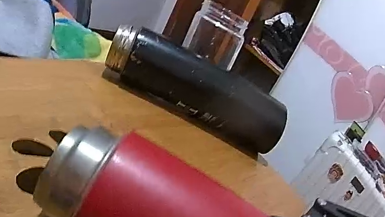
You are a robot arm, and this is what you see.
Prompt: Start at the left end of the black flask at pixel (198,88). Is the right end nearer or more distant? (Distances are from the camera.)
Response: More distant.

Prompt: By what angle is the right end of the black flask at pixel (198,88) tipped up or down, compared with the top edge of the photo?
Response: 31 degrees down.

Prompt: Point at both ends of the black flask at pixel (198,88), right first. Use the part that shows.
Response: (278,141) and (111,42)

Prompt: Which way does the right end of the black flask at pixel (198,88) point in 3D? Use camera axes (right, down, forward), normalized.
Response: [0.85, 0.47, 0.23]

